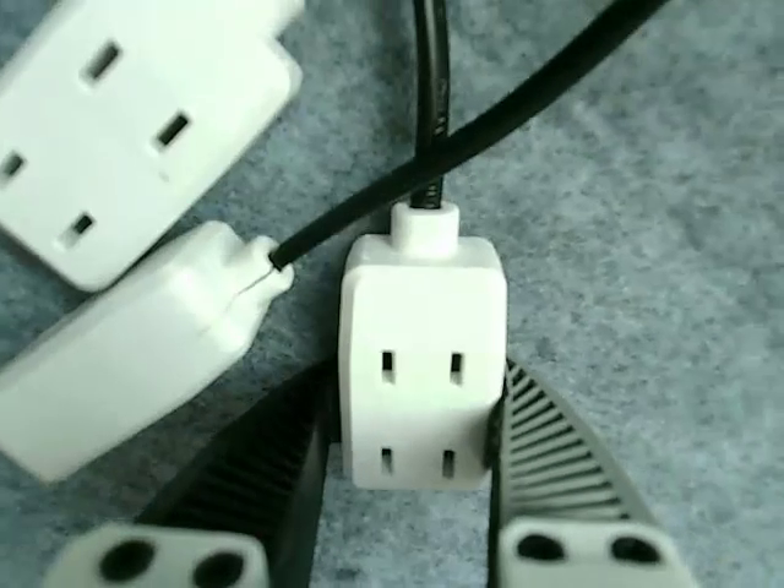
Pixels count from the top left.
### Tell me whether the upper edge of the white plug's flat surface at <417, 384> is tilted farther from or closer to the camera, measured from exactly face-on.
Closer

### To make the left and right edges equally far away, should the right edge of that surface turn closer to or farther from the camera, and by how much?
Turn it closer to the camera by 3 degrees

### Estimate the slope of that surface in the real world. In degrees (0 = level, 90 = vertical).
4 degrees

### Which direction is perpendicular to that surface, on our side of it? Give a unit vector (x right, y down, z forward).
[0.01, 0.41, -0.91]

